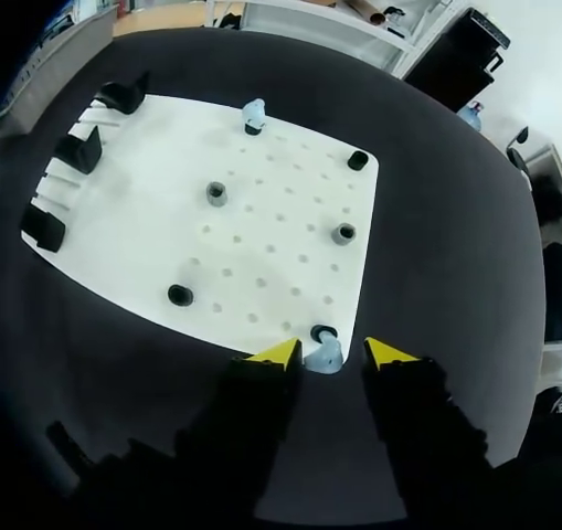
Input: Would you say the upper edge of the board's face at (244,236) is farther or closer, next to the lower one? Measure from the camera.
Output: farther
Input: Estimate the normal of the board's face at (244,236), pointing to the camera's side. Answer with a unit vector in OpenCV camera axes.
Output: x=0.14, y=-0.19, z=-0.97
